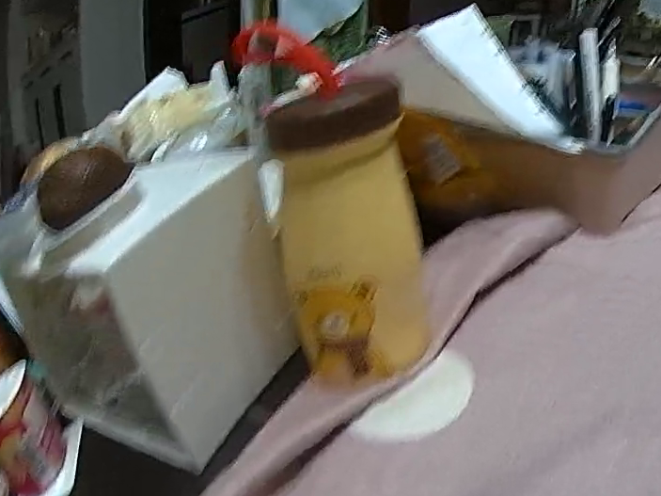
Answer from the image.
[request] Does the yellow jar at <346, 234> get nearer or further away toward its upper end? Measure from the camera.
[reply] nearer
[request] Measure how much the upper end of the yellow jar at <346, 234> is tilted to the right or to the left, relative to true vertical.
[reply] right by 2°
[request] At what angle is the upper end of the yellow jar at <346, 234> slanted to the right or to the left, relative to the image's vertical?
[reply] left by 7°
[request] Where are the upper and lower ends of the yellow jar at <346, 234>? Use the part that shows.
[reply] <335, 86> and <372, 381>
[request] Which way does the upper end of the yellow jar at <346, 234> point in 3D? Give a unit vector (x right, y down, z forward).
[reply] (-0.20, -0.92, -0.33)
